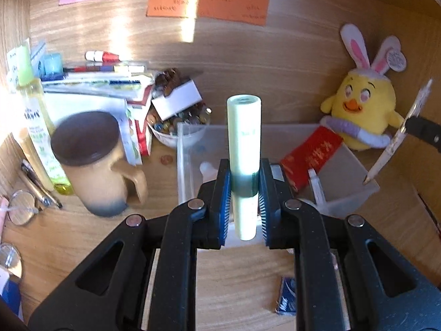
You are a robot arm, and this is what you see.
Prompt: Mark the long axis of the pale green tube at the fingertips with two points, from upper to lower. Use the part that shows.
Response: (245, 94) and (245, 240)

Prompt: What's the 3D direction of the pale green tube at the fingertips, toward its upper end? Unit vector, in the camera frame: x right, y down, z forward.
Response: [-0.05, -0.85, -0.52]

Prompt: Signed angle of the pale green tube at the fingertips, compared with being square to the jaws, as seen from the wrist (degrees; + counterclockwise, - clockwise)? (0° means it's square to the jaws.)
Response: 1

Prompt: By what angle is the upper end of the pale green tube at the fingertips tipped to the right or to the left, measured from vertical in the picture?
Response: 0 degrees

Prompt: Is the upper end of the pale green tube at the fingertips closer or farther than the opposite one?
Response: Closer

